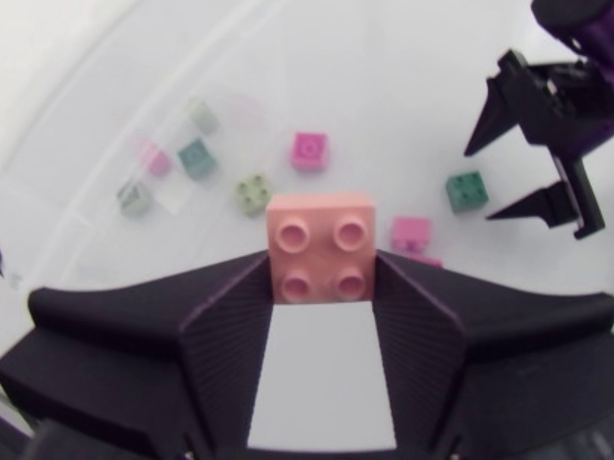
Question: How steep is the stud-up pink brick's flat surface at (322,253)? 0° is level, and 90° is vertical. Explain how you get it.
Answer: Normal (right, down, forward): [-0.07, 0.26, -0.96]
Up: [-0.16, -0.26, -0.95]
Result: 30°

